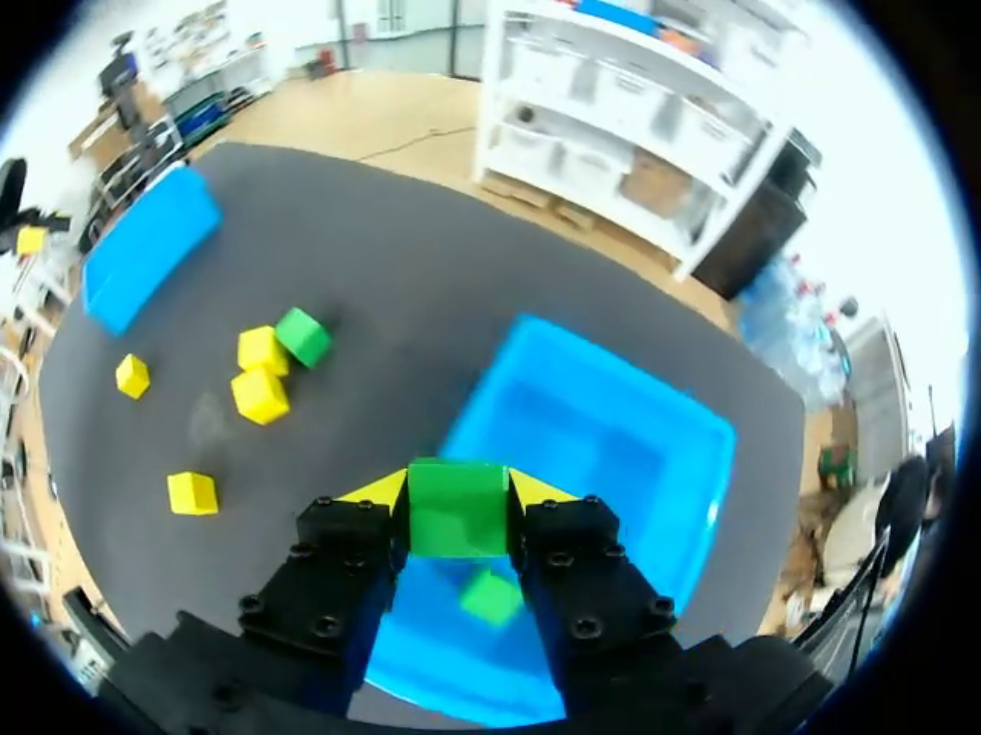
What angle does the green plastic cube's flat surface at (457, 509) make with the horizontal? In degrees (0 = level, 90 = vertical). 6 degrees.
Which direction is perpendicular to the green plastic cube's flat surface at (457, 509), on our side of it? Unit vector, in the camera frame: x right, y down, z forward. (0.03, -0.33, -0.94)
